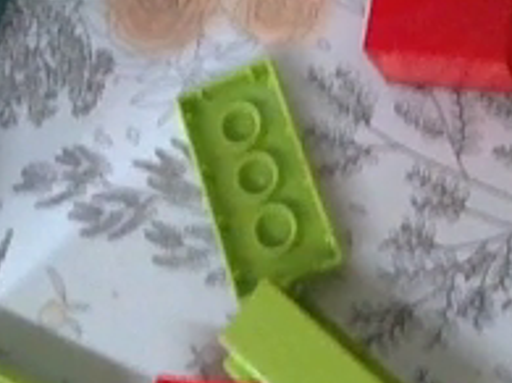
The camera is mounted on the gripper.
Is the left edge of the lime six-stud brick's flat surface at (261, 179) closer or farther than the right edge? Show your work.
Normal (right, down, forward): [-0.32, -0.18, -0.93]
Result: Farther.
